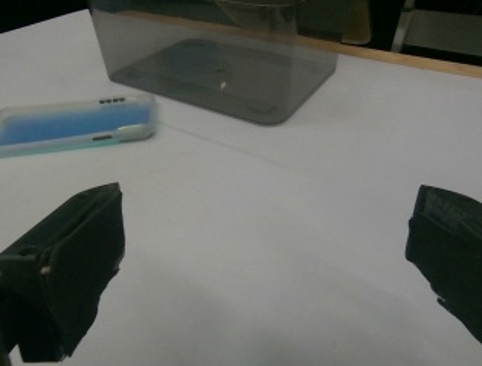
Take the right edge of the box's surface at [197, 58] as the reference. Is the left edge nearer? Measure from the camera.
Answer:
No
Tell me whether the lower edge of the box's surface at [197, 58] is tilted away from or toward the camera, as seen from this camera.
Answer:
Away from the camera
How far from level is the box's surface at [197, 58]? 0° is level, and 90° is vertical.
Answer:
90 degrees
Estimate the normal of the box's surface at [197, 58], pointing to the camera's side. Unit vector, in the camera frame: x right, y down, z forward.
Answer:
[-0.53, 0.57, -0.63]
